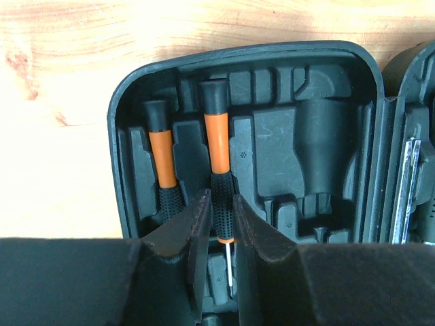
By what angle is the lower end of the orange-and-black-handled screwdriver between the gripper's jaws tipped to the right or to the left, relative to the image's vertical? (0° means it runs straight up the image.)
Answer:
to the right by 4°
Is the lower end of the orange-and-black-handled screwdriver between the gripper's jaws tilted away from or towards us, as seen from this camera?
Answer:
away from us
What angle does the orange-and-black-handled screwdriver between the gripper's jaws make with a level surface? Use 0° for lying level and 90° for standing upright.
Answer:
5°
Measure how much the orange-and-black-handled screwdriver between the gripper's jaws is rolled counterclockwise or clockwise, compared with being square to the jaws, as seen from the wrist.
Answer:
counterclockwise by 5°
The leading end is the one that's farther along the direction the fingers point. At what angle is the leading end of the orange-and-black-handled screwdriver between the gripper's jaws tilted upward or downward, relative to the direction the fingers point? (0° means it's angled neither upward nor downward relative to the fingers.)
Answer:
upward by 64°
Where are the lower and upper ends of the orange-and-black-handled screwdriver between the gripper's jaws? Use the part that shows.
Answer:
230,295 and 213,79
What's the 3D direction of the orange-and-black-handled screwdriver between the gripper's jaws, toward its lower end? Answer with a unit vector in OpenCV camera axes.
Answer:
(0.07, 0.92, 0.39)
